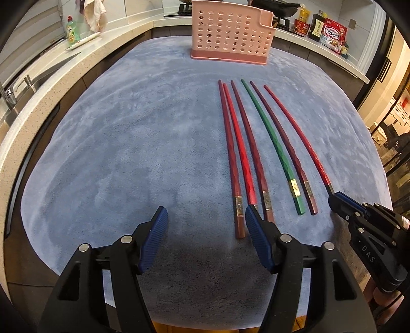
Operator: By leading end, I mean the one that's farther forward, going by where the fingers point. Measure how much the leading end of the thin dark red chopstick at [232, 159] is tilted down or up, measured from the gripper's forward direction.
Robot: Up by 46 degrees.
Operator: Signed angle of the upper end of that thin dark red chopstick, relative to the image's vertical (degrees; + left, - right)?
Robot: 8
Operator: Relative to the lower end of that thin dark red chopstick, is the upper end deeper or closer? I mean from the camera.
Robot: Deeper.
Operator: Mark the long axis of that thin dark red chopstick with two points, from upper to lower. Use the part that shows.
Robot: [219, 80] and [240, 238]
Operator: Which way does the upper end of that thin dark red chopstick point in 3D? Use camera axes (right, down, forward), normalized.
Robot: x=-0.03, y=-0.88, z=0.48
